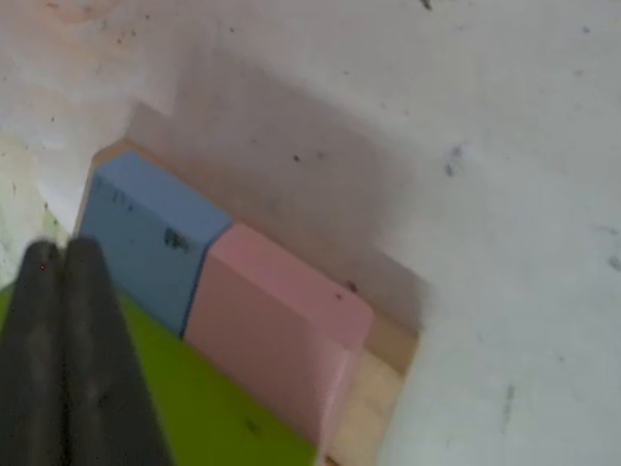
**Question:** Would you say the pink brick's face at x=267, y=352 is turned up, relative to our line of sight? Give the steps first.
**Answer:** Normal (right, down, forward): [-0.33, 0.35, -0.87]
Result: no

